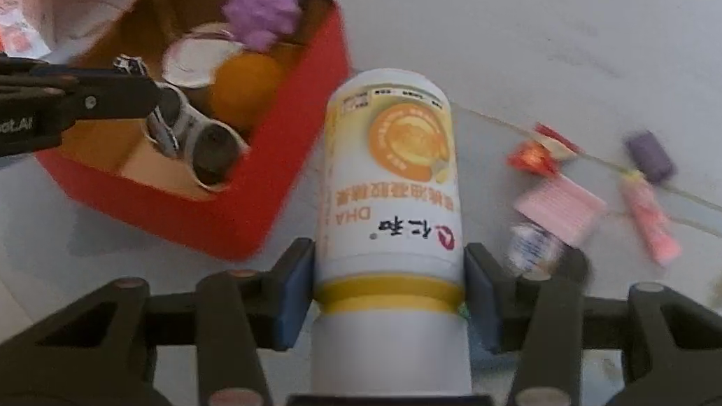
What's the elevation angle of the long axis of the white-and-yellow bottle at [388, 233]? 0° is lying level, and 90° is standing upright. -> 3°.
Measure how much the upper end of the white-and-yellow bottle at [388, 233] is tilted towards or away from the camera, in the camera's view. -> 28° away.
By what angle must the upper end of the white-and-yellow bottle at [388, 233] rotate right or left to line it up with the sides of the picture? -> 0°.
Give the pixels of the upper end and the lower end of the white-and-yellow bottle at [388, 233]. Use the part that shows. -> [388, 68] and [388, 397]
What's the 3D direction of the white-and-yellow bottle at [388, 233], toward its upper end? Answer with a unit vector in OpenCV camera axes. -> x=0.03, y=-0.87, z=0.48
